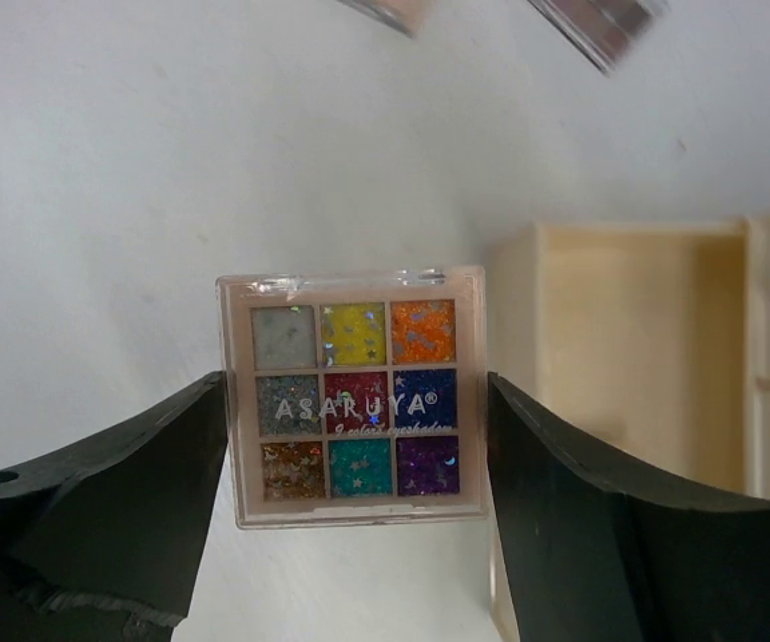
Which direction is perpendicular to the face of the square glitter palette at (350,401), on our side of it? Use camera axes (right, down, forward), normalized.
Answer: x=0.04, y=0.01, z=-1.00
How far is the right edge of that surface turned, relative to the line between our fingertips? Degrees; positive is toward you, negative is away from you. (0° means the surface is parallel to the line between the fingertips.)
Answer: -2
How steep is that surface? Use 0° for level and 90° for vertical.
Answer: 4 deg
